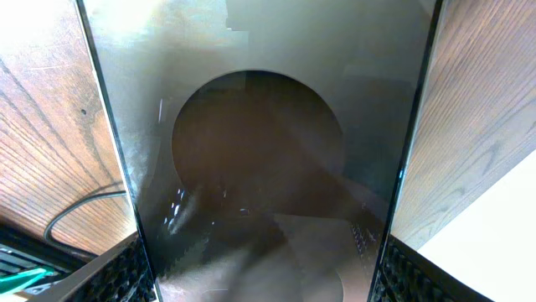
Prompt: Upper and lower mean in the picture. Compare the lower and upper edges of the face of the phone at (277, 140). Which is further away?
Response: the lower edge

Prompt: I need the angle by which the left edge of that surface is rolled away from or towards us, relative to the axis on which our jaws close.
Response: 8 degrees away from us

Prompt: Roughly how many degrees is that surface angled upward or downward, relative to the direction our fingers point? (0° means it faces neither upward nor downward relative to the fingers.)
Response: 4 degrees upward

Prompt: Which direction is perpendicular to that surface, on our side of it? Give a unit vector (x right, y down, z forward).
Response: [-0.15, 0.37, -0.92]

